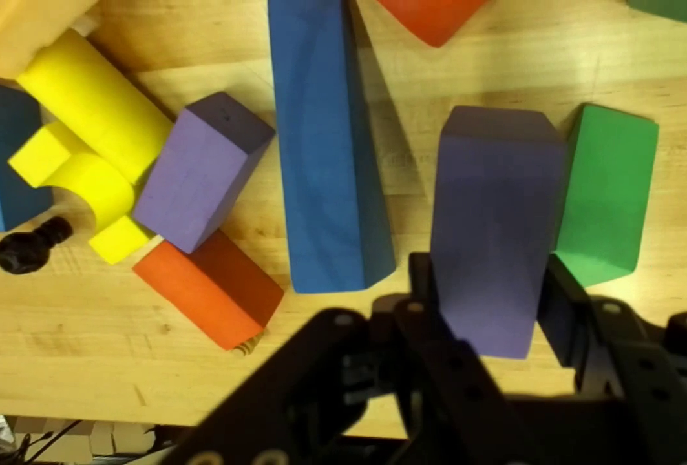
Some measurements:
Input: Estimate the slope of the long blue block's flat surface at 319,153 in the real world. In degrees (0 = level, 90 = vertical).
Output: 25 deg
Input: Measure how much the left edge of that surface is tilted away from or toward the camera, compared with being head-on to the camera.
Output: Away from the camera by 21 deg
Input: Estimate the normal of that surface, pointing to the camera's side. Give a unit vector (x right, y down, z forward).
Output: [-0.31, 0.07, -0.95]
